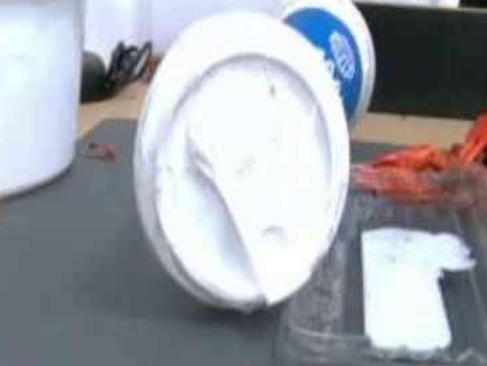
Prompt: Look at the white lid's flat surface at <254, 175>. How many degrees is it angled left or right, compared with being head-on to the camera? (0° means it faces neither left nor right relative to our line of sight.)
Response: 7° right.

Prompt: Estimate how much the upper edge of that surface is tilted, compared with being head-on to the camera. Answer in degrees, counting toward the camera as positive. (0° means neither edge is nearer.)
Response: 5

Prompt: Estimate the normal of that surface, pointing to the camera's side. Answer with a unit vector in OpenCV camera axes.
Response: x=0.11, y=0.10, z=-0.99

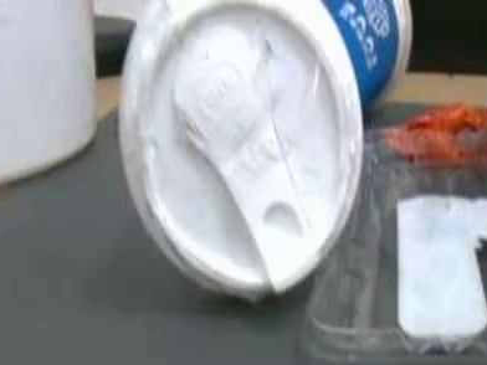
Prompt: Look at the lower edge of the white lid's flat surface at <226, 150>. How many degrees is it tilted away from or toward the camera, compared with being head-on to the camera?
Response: 5° away.

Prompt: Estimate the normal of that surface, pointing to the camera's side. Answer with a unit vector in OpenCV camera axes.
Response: x=0.00, y=0.12, z=-0.99

